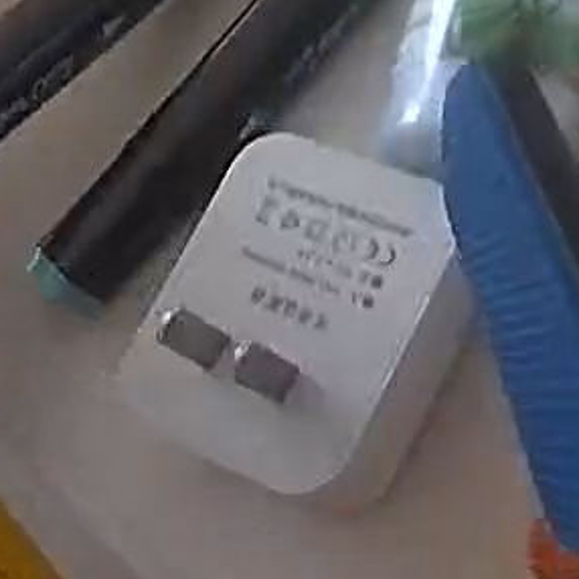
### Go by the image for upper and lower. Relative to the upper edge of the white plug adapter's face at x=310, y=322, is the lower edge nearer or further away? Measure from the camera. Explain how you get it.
Normal (right, down, forward): (-0.37, -0.28, -0.88)
Result: nearer

